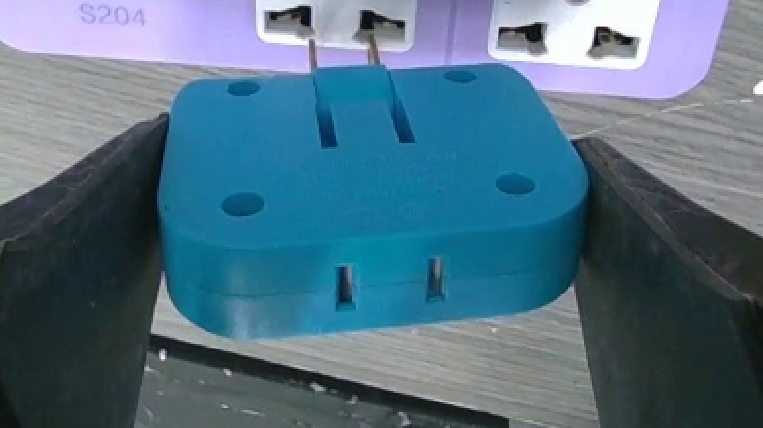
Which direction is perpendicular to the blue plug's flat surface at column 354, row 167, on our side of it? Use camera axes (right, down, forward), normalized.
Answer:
(0.01, -0.76, -0.64)
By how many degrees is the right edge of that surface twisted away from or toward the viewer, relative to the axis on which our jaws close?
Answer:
1 deg away.
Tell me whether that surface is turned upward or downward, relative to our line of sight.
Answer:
Up.
